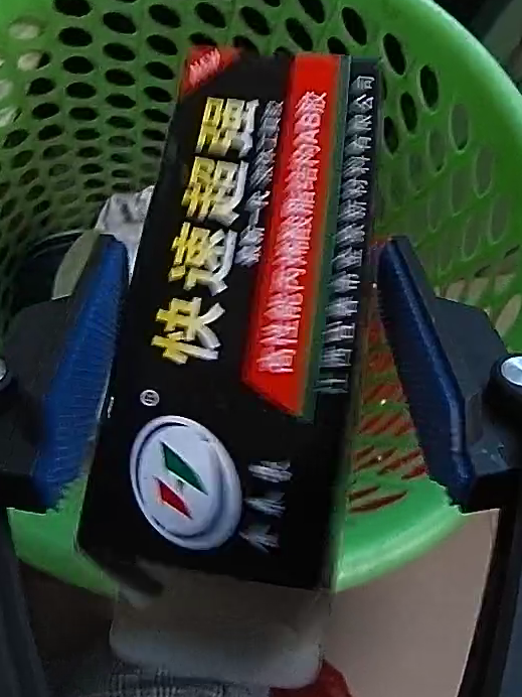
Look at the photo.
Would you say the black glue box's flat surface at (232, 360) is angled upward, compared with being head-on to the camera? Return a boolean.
true
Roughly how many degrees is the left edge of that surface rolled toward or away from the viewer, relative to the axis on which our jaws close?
4° away
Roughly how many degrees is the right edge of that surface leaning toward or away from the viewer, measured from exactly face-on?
5° toward
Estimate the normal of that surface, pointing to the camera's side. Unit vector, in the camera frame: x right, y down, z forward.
x=-0.05, y=-0.20, z=-0.98
